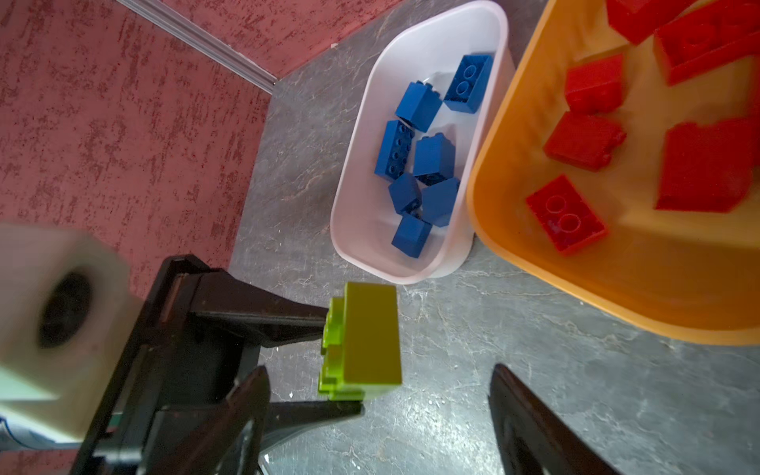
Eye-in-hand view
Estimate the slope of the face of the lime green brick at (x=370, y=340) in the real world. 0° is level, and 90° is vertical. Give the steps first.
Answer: Normal (right, down, forward): x=0.23, y=-0.49, z=-0.84
Up: x=-0.67, y=-0.18, z=-0.72
Result: 58°
